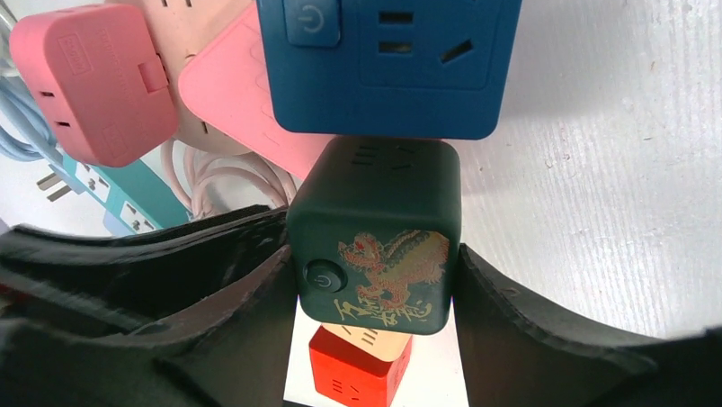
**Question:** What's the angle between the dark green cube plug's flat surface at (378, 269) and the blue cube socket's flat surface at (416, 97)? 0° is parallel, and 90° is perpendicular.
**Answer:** 6 degrees

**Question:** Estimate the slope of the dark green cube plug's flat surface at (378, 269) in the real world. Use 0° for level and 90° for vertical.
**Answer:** 18 degrees

